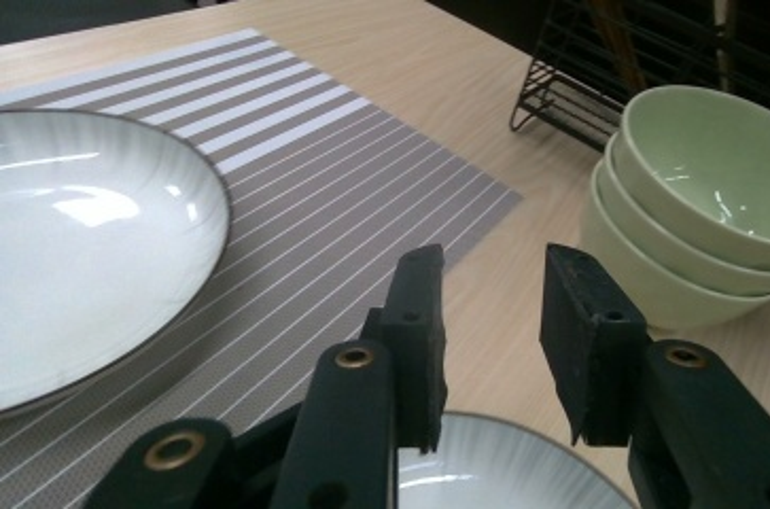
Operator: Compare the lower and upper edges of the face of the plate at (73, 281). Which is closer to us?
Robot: Lower.
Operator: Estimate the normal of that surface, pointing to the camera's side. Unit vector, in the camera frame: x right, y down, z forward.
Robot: x=0.09, y=-0.63, z=-0.77
